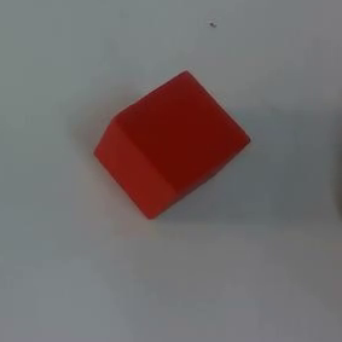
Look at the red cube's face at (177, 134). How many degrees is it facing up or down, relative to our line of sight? 26 deg up
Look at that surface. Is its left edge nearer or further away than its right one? nearer
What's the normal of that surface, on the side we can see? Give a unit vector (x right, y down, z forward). (0.27, -0.37, -0.89)
